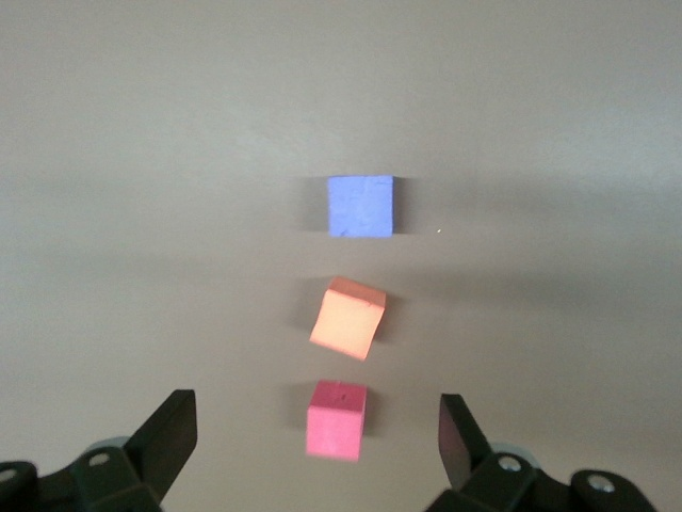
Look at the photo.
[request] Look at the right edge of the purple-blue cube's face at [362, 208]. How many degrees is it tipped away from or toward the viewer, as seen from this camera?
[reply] 4° toward the viewer
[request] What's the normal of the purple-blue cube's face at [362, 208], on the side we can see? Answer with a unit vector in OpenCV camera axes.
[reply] x=-0.12, y=0.19, z=-0.97
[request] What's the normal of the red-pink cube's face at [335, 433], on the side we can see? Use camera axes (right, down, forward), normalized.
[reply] x=-0.16, y=0.20, z=-0.97
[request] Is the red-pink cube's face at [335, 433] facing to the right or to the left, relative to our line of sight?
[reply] to the left
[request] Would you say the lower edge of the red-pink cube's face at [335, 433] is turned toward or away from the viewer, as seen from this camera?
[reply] away from the viewer
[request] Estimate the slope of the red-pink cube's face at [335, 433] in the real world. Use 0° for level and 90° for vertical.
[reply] 1°
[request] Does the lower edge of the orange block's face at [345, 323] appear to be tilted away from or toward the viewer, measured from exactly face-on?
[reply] away from the viewer
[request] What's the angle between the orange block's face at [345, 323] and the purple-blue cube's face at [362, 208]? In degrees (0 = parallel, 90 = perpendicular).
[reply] 1°
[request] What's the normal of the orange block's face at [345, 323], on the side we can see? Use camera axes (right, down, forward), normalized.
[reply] x=-0.14, y=0.17, z=-0.98
